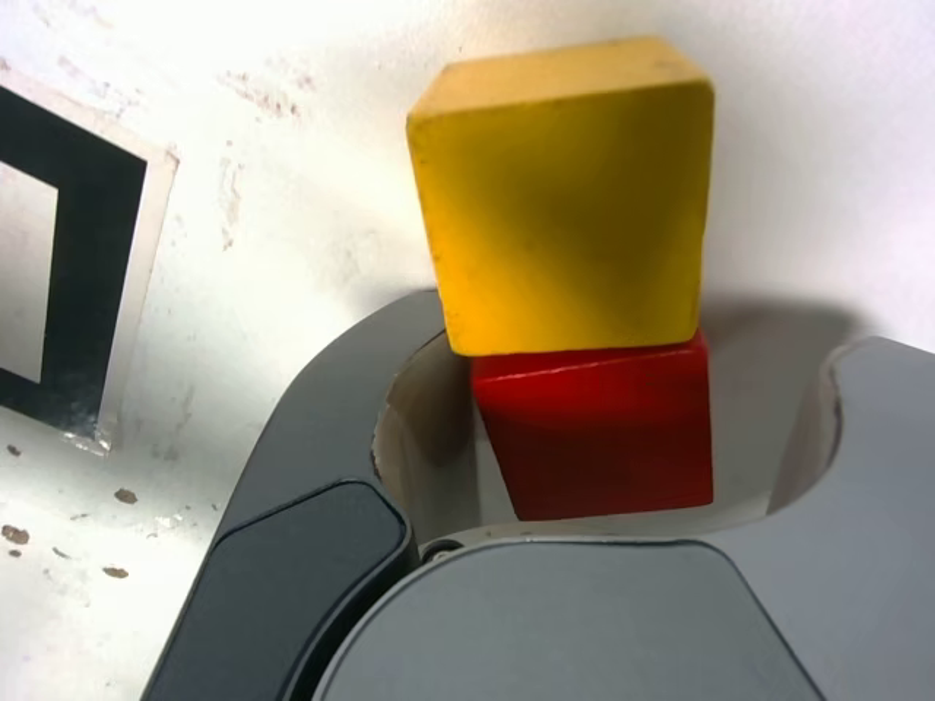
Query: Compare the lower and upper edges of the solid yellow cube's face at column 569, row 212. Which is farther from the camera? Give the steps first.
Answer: Normal (right, down, forward): (-0.08, 0.56, -0.82)
Result: lower
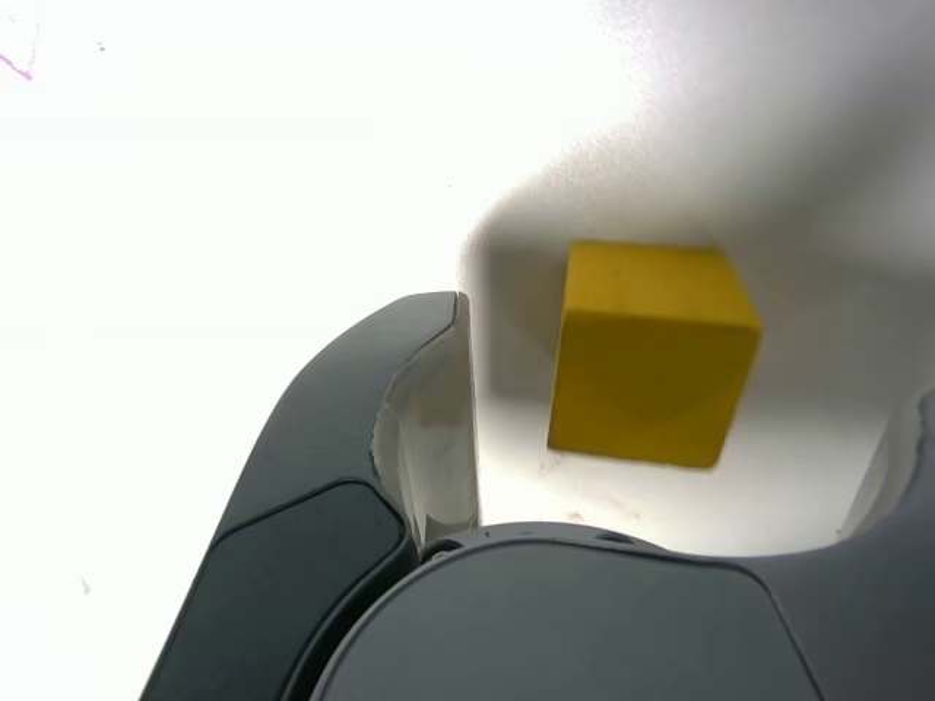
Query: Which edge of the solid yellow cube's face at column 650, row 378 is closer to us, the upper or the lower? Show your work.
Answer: Normal (right, down, forward): (-0.18, 0.50, -0.84)
Result: upper
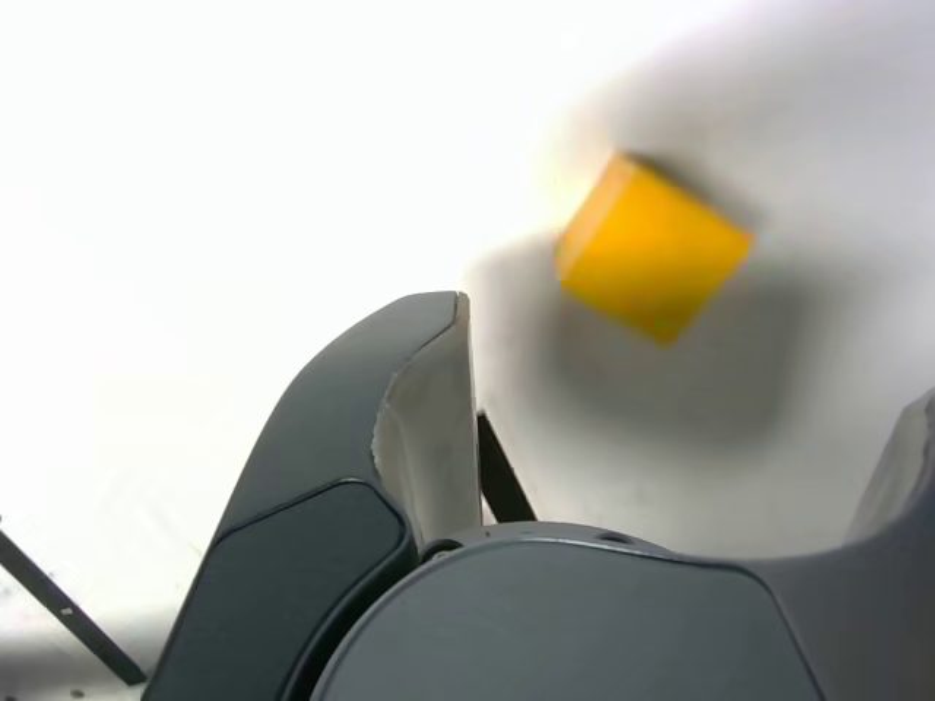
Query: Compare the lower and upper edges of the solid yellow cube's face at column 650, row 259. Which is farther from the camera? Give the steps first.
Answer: Normal (right, down, forward): (-0.09, 0.43, -0.90)
Result: lower
